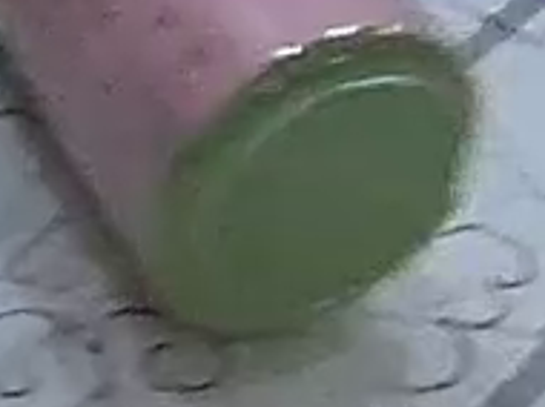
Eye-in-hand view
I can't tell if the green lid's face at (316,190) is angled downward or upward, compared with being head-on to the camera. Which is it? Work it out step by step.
Normal (right, down, forward): (0.47, 0.62, -0.62)
Result: down
